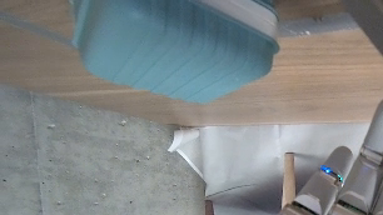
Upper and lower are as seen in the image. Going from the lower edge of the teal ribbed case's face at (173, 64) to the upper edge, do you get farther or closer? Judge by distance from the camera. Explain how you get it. Normal (right, down, forward): x=-0.08, y=0.97, z=-0.22
Result: closer
